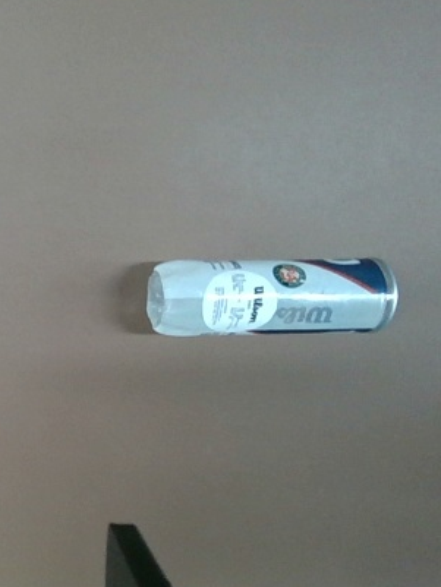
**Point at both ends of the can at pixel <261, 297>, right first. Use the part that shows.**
<397, 291> and <147, 302>

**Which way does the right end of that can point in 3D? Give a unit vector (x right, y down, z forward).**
[0.93, -0.03, 0.37]

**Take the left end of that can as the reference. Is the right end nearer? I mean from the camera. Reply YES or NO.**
NO

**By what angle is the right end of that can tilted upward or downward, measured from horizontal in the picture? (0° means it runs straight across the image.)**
3 degrees up

